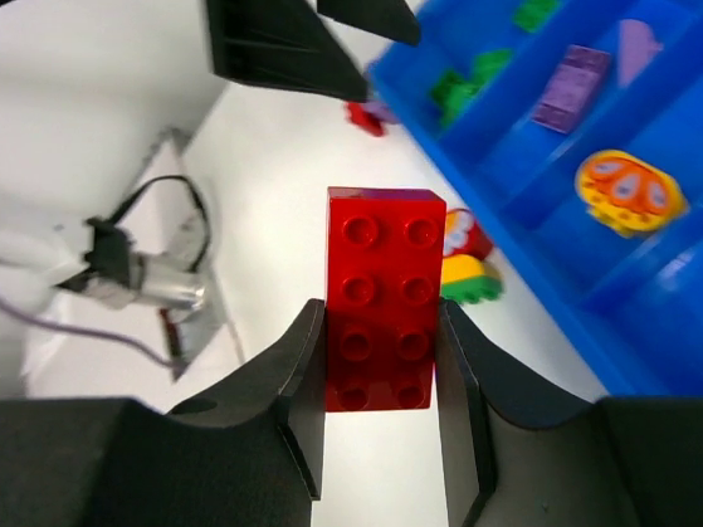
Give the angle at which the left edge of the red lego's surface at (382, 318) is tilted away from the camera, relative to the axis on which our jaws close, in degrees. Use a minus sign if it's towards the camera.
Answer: -5
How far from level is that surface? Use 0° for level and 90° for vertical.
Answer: 53°
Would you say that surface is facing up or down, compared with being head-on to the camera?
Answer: Down
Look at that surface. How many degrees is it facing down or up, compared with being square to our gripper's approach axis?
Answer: Up by 36°
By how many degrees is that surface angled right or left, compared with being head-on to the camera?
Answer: Right by 5°
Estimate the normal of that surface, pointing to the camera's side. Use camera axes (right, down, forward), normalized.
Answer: x=0.01, y=0.27, z=-0.96
